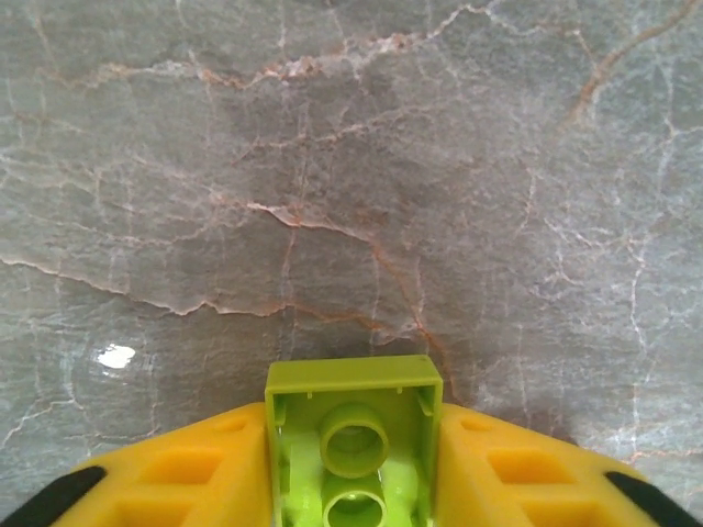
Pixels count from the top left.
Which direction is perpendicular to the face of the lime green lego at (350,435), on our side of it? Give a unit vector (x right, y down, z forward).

(0.08, 0.21, -0.97)

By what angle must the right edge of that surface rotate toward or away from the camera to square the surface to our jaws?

turn it 5° toward the camera

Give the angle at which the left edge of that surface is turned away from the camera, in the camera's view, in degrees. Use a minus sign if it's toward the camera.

-6

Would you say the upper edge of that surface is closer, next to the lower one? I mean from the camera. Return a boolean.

true

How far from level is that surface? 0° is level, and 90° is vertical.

4°

